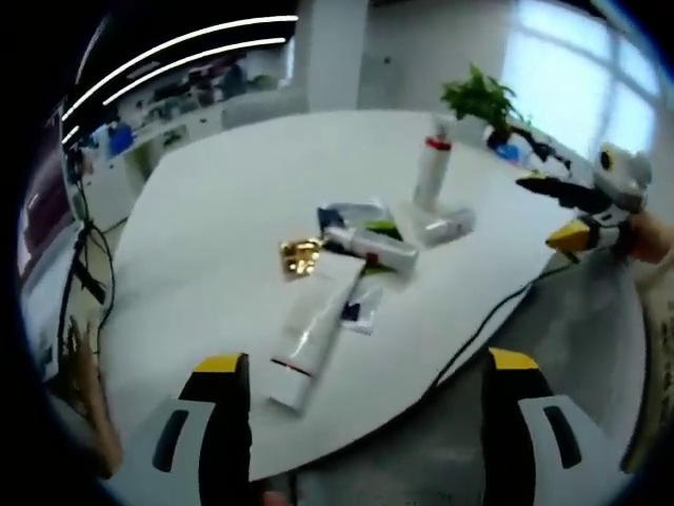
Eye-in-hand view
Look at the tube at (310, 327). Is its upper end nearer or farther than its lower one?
Farther

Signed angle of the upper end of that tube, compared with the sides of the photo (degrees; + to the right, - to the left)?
22

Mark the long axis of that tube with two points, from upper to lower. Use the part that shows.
(343, 251) and (280, 403)

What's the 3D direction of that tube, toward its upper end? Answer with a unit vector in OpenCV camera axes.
x=0.30, y=-0.63, z=0.71

